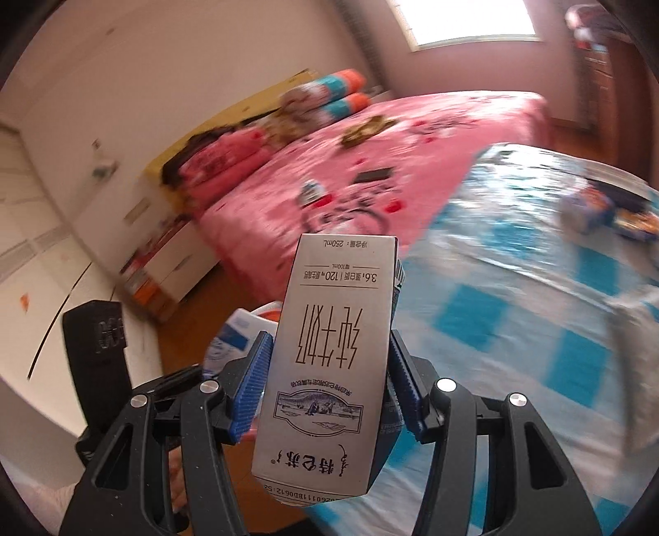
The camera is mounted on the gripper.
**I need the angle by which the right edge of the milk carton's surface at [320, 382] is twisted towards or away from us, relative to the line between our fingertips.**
Towards by 10 degrees

